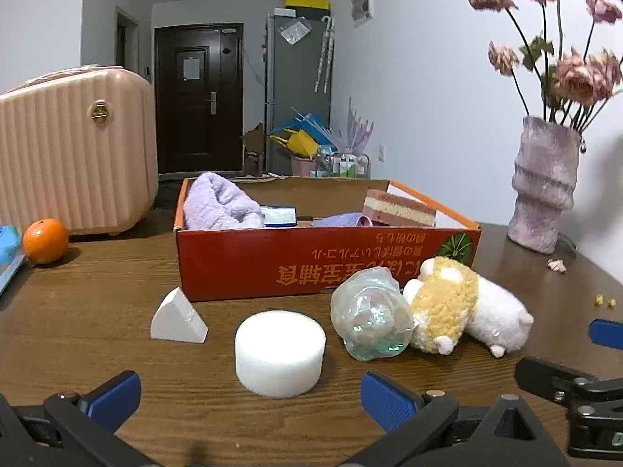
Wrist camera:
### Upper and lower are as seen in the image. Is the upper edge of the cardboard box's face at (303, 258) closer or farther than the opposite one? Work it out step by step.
Normal (right, down, forward): (0.29, 0.41, -0.87)
Result: Closer.

